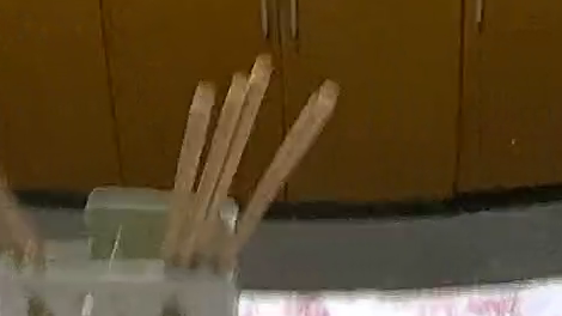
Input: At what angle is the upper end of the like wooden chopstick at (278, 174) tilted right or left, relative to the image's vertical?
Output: right by 32°
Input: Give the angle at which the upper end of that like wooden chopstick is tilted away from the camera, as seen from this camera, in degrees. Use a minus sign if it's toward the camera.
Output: -45
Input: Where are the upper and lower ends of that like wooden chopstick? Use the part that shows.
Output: (334, 83) and (221, 264)
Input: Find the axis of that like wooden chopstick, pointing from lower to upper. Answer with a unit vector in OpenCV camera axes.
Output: (0.37, -0.63, -0.68)
